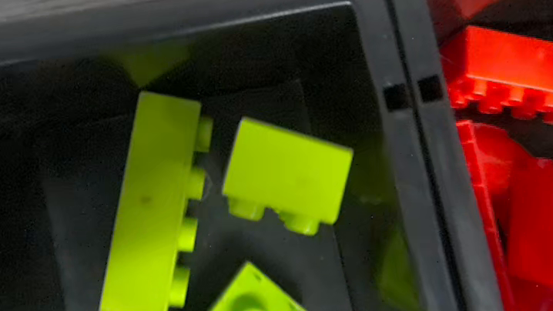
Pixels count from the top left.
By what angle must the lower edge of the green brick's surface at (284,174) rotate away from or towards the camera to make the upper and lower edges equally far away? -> turn it 5 deg towards the camera
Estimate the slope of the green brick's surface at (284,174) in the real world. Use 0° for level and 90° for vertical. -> 12 deg
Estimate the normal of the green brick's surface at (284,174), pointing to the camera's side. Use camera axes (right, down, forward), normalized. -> x=-0.01, y=0.06, z=-1.00
